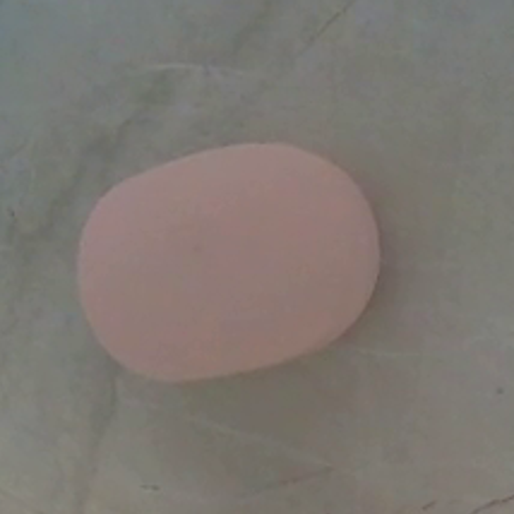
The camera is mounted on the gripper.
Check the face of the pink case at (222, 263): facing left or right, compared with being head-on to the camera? Left.
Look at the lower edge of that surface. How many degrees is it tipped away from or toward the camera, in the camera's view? Away by 4°.
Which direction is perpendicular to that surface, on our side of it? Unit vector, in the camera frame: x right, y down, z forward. [-0.41, 0.05, -0.91]
